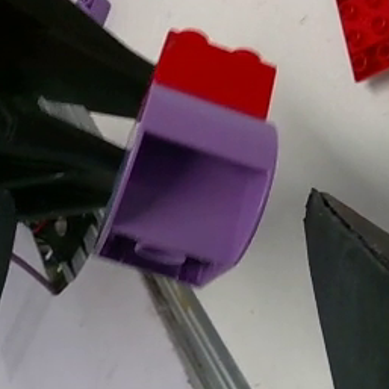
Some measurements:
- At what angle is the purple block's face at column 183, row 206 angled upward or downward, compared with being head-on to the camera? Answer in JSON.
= {"direction": "up", "degrees": 2}
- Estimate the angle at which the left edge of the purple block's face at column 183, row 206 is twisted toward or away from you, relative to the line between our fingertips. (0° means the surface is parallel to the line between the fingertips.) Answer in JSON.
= {"direction": "toward", "degrees": 7}
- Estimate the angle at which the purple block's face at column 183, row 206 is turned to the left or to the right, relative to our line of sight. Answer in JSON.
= {"direction": "right", "degrees": 7}
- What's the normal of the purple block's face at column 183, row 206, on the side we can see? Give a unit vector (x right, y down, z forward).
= (0.14, -0.05, -0.99)
